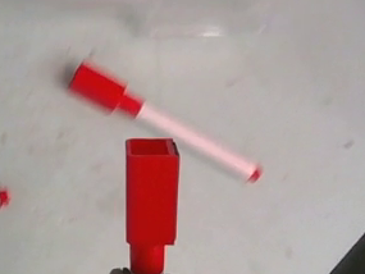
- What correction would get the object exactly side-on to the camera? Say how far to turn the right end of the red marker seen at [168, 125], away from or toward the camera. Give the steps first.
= Ends: right [260, 175]; left [74, 74]
Axis, left to right (right, down, forward): (0.84, 0.45, 0.31)
Result: Turn it toward the camera by 17°.
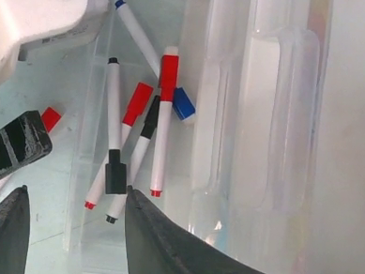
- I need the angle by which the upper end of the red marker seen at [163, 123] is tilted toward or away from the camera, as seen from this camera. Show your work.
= Ends: upper [172, 47]; lower [155, 196]
Axis, lower to upper (right, down, forward): (0.11, -0.99, -0.07)
Result: Toward the camera by 2°.
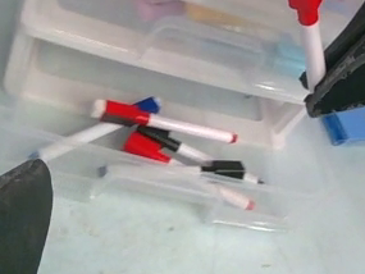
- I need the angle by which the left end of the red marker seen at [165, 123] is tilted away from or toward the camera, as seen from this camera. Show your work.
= Ends: left [92, 107]; right [237, 139]
Axis, right to left (right, down, forward): (-0.90, -0.19, -0.39)
Result: Toward the camera by 21°.
